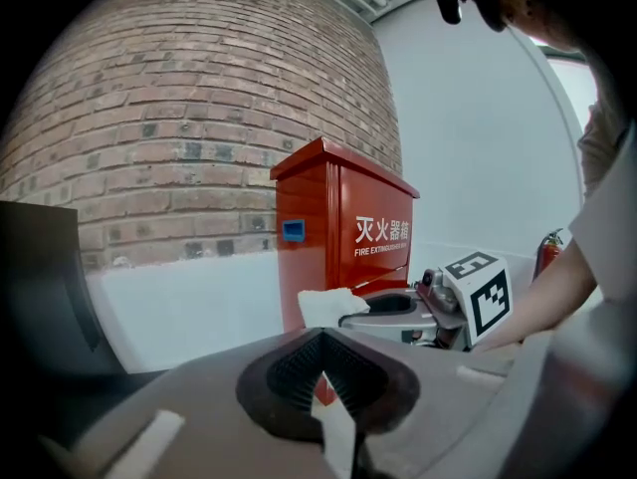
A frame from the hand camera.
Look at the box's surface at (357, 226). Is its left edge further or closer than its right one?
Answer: Closer.
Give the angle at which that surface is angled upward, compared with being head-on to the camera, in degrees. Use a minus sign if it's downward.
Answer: -1
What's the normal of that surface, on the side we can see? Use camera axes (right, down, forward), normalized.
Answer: x=0.60, y=0.07, z=-0.80
